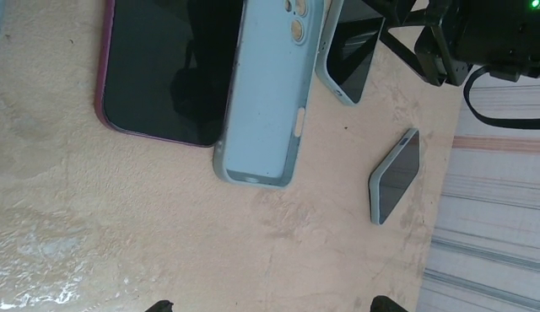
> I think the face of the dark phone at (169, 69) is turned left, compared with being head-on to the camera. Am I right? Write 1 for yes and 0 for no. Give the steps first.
Normal (right, down, forward): (0.74, 0.10, -0.66)
Result: 0
